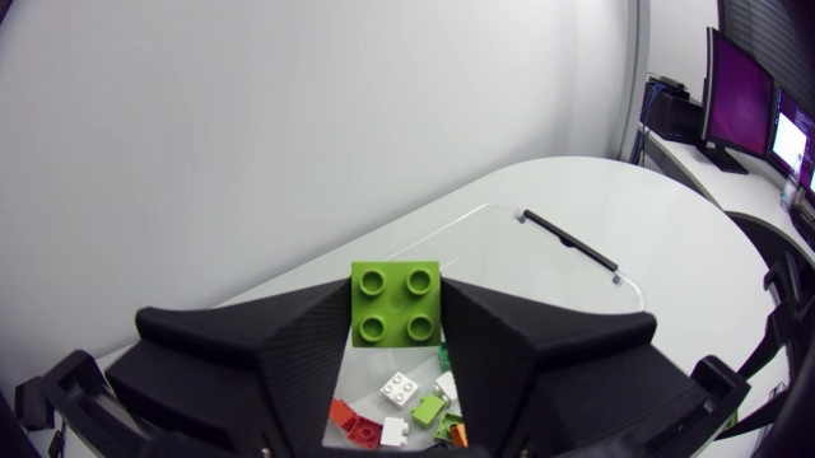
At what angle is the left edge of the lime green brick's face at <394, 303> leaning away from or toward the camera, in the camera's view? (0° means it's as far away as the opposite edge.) 2° toward the camera
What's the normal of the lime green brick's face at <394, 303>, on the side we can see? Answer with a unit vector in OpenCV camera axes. [0.08, -0.35, -0.94]
